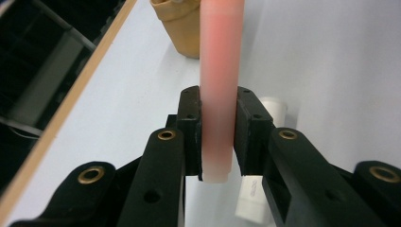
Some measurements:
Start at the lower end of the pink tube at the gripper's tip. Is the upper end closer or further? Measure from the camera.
closer
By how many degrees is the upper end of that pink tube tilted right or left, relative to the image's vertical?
1 degree right
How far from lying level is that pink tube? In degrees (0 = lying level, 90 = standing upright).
41 degrees
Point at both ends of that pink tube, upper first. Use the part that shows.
220,0 and 217,182
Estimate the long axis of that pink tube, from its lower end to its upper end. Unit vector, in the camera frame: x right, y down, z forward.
x=-0.01, y=-0.96, z=-0.29
